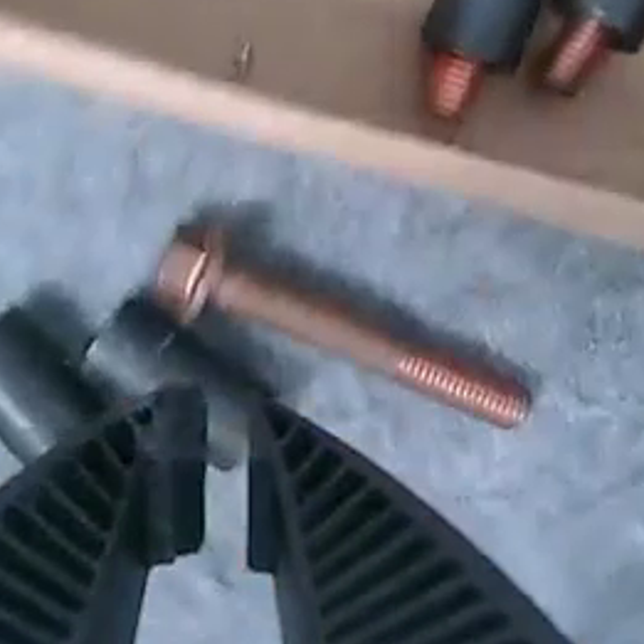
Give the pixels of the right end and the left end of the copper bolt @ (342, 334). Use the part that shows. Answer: (527, 414) and (162, 257)
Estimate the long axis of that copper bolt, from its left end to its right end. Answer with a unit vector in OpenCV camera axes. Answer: [0.89, 0.38, 0.25]
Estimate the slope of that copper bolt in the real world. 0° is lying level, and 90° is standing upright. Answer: 7 deg
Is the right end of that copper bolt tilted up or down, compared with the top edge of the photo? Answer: down
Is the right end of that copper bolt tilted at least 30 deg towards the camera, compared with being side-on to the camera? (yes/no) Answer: no
